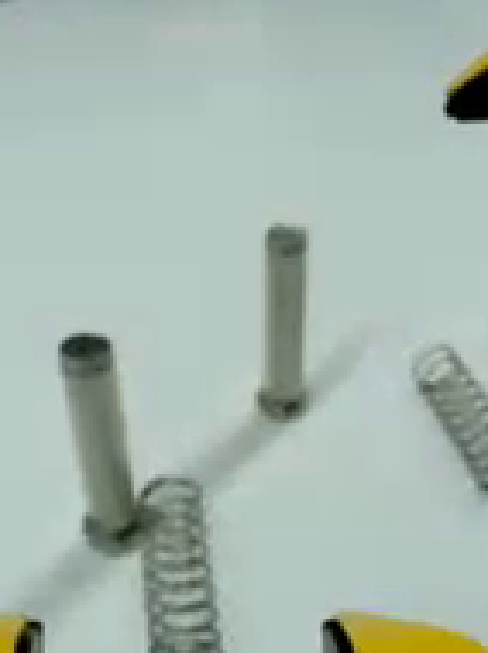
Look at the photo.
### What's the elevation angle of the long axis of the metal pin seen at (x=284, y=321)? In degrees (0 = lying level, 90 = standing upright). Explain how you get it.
Ends: upper (x=285, y=225); lower (x=282, y=417)
Axis, lower to upper (right, down, forward): x=-0.02, y=-0.82, z=-0.57
Up: x=-0.01, y=-0.83, z=-0.56
Result: 89°

